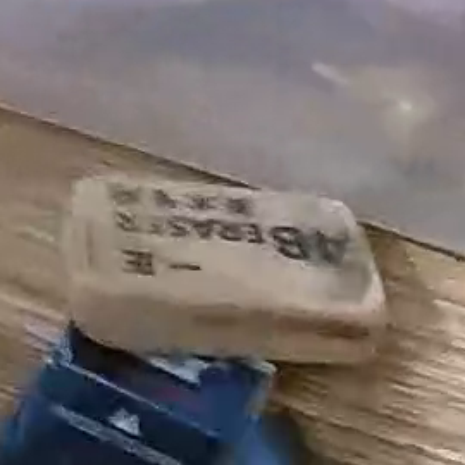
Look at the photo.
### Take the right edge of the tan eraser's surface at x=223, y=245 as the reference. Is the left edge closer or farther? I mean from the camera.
Closer.

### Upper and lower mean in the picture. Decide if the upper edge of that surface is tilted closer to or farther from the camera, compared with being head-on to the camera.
Farther from the camera.

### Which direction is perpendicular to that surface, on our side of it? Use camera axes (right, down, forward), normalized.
x=0.27, y=-0.76, z=-0.60

